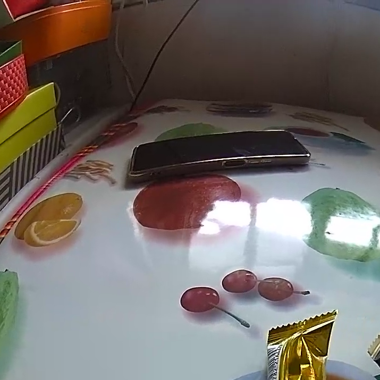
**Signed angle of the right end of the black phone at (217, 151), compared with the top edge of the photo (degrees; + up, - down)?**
6

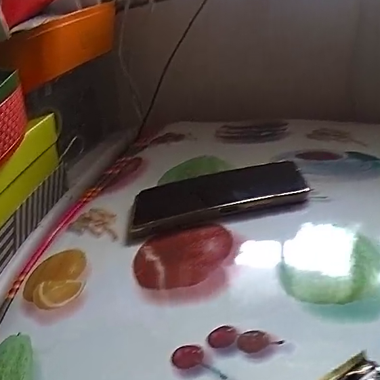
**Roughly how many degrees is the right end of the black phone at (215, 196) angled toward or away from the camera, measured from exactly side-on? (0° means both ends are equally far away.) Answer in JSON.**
{"direction": "away", "degrees": 3}

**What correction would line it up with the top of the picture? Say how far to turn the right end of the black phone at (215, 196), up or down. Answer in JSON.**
{"turn": "down", "degrees": 14}

